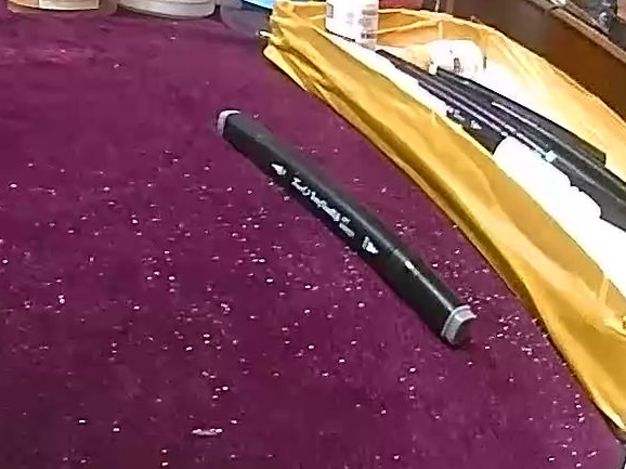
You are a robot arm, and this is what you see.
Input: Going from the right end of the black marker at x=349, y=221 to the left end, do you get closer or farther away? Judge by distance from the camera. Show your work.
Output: Ends: left x=219, y=114; right x=464, y=343
Axis, right to left (right, down, forward): (-0.62, -0.56, 0.56)
Result: farther away
